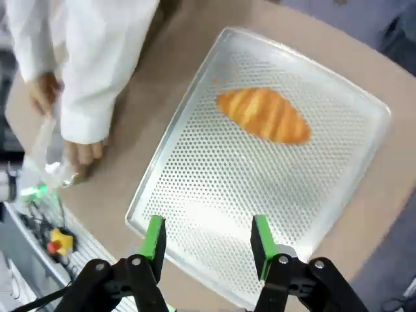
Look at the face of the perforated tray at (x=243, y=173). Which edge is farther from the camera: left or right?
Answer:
left
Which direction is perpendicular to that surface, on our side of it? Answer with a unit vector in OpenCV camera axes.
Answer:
[-0.36, -0.01, -0.93]
